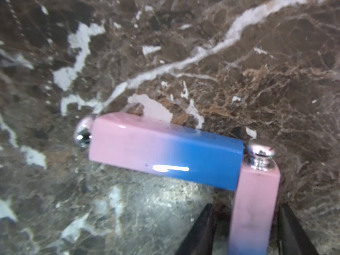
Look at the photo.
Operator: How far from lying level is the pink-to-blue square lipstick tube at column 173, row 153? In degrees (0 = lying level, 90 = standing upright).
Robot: 1 deg
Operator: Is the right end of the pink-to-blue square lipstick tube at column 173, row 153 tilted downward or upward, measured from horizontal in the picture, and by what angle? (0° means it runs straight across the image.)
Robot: down by 14 deg
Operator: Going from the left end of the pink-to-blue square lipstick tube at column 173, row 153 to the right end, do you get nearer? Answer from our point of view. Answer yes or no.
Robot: yes
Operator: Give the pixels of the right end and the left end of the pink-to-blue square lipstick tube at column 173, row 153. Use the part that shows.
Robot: column 240, row 169 and column 88, row 133
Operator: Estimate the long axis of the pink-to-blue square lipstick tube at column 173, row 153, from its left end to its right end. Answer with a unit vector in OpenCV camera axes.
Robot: (0.92, 0.25, -0.30)
